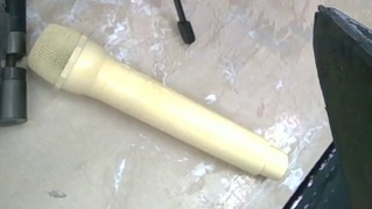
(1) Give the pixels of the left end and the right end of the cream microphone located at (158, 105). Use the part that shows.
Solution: (36, 41) and (285, 171)
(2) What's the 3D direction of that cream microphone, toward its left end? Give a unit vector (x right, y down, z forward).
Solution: [-0.84, -0.43, -0.32]
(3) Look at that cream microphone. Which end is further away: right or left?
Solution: The right end
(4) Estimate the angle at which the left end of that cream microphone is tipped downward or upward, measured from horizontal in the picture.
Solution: 28 degrees upward
